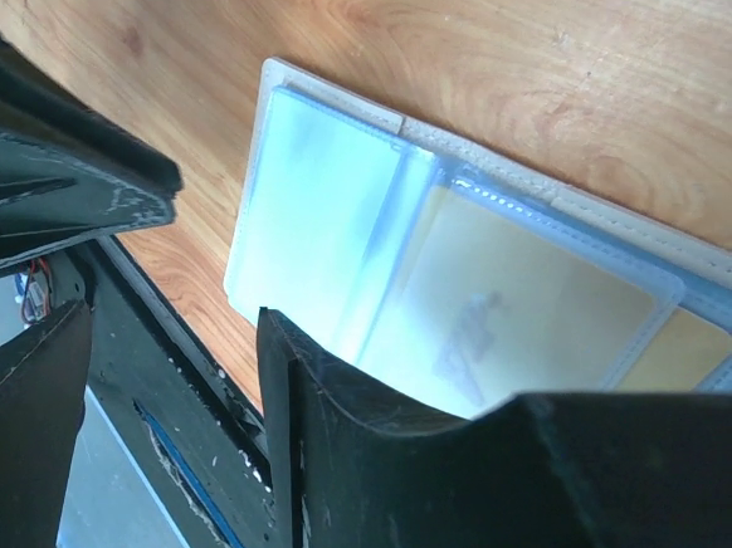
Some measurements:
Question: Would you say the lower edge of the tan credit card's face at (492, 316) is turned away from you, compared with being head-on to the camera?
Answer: Yes.

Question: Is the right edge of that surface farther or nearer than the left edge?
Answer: Nearer.

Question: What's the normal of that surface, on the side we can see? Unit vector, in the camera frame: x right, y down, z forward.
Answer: (-0.58, 0.25, -0.78)

